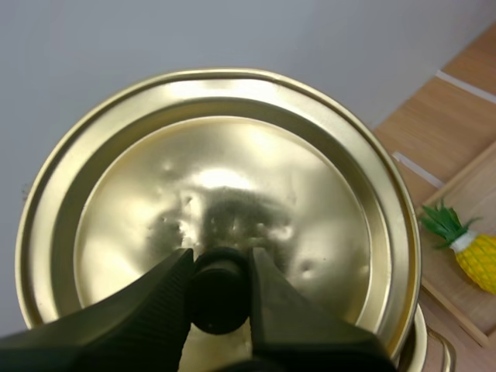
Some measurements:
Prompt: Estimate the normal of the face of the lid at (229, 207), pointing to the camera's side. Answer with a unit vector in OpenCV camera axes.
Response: x=-0.02, y=0.04, z=-1.00

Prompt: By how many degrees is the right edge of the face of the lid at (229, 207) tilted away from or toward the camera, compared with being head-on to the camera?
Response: 4° toward the camera

